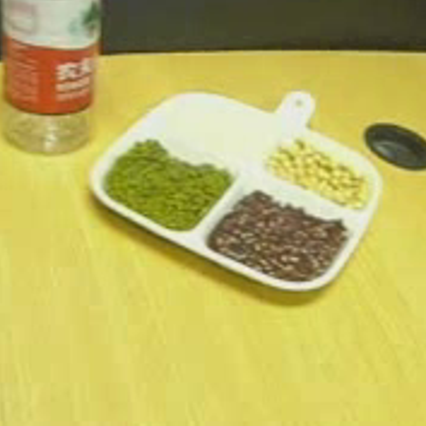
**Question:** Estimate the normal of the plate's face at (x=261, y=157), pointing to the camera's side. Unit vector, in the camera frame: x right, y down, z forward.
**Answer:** x=0.15, y=-0.71, z=-0.69

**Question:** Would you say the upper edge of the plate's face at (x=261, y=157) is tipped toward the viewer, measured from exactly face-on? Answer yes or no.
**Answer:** No

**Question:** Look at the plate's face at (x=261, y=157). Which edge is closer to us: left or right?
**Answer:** The left edge

